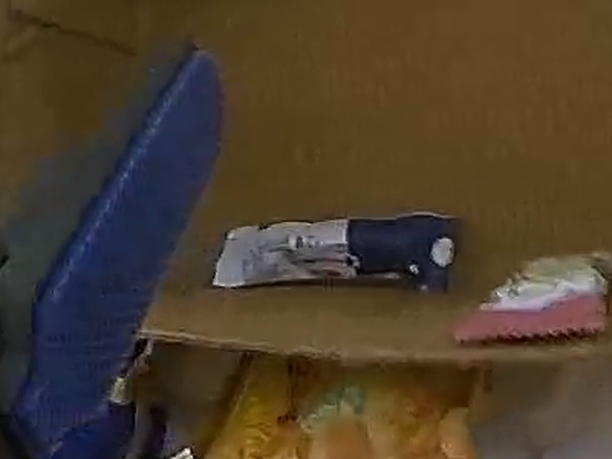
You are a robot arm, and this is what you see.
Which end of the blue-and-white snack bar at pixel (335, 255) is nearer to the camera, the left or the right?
Right
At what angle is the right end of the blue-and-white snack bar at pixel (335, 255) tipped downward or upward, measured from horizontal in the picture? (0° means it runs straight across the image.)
2° up
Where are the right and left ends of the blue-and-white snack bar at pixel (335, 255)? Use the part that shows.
(460, 247) and (209, 257)
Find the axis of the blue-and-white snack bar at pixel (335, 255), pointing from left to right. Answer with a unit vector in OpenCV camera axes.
x=0.93, y=-0.06, z=-0.36
